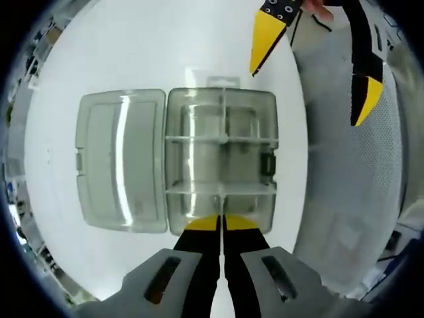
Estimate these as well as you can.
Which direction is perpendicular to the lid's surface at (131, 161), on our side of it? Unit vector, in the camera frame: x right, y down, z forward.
[0.27, 0.04, -0.96]
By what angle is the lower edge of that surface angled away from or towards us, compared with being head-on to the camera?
4 deg away
